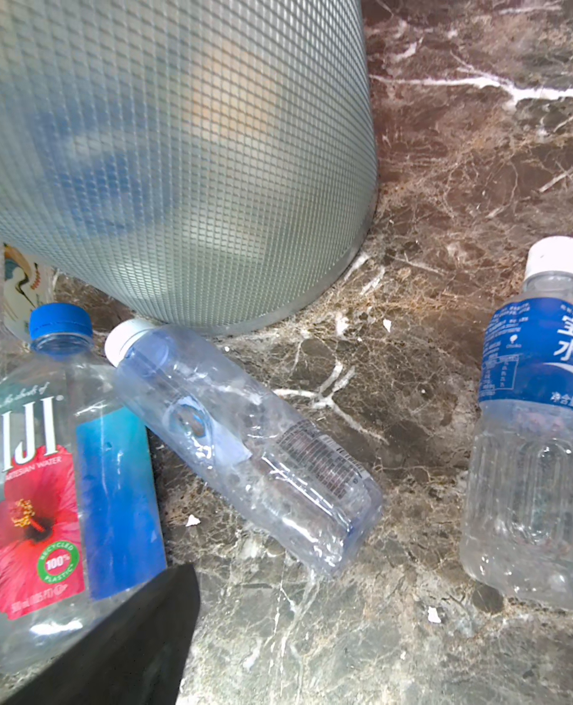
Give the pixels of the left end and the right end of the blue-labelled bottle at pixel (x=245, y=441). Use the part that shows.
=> (x=116, y=327) and (x=362, y=544)
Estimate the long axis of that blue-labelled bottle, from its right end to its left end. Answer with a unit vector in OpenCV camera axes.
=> [-0.71, -0.52, 0.48]
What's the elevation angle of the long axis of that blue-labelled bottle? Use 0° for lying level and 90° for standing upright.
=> 0 degrees
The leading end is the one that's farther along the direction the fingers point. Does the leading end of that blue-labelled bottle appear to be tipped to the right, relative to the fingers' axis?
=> No
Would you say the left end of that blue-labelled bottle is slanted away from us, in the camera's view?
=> Yes
